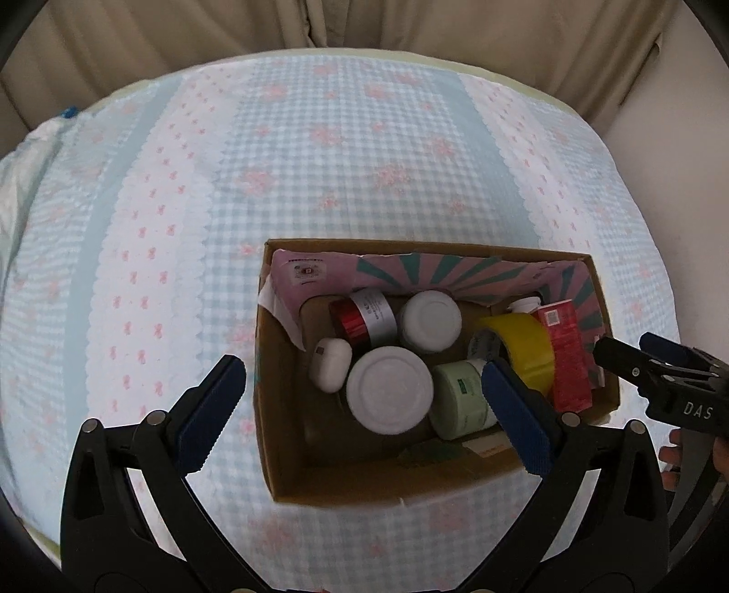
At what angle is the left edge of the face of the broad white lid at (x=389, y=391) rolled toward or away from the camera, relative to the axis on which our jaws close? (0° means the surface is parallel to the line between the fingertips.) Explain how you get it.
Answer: Normal (right, down, forward): x=0.18, y=-0.30, z=-0.94
Line between the fingertips: x=1.00, y=0.01, z=0.01
Result: 10 degrees toward the camera
